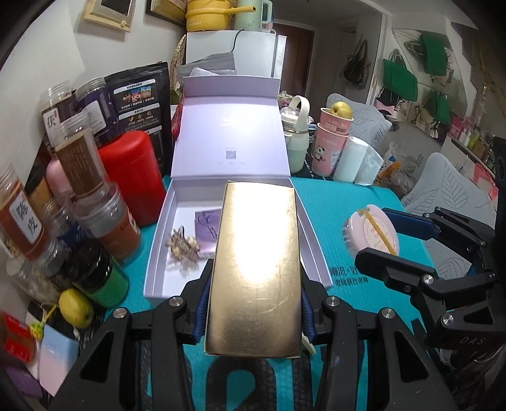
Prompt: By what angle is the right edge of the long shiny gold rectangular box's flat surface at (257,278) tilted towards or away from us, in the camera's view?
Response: away from us by 5 deg

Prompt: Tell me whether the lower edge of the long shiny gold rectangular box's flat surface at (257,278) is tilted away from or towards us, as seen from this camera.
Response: towards us

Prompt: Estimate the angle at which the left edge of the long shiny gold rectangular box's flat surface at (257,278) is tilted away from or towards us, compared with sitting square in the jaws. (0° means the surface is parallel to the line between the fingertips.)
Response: towards us by 2 deg

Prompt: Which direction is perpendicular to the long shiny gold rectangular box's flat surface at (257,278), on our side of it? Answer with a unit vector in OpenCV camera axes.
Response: x=0.06, y=-0.56, z=-0.83

